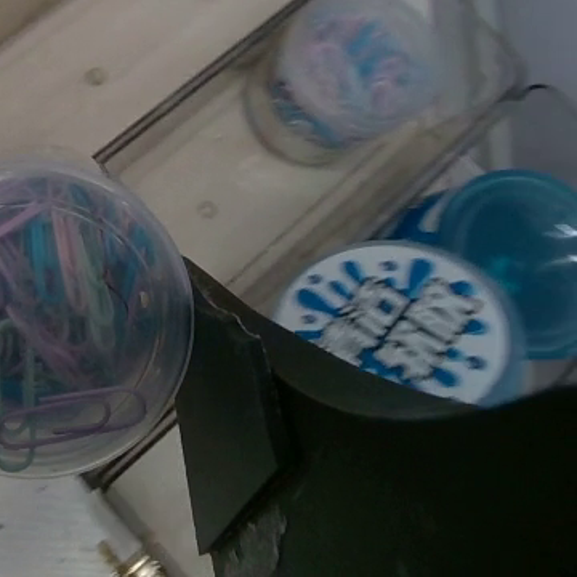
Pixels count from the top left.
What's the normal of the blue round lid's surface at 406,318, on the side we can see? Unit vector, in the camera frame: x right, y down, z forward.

(-0.15, -0.56, -0.81)

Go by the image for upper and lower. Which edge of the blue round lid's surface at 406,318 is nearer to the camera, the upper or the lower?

lower

